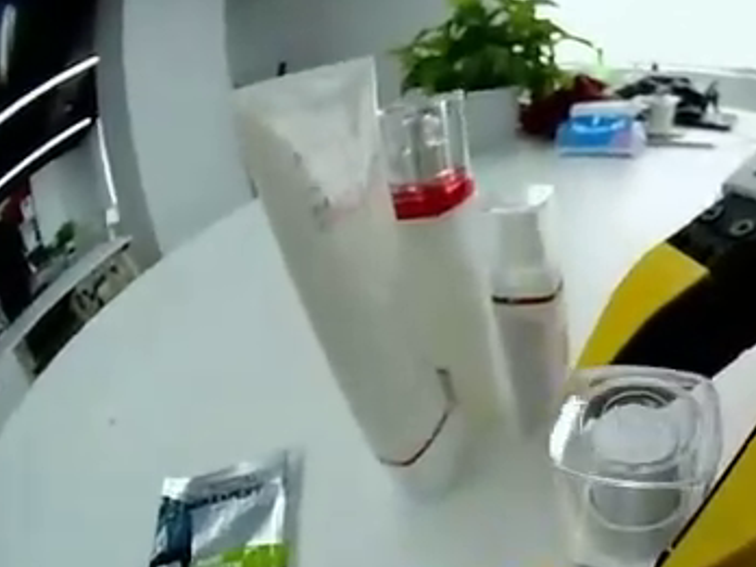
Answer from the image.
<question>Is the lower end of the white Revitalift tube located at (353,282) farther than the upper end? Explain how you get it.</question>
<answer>Ends: lower (438,491); upper (305,65)
Axis, upper to lower (right, down, forward): (0.30, 0.89, 0.35)
Result: Yes.</answer>
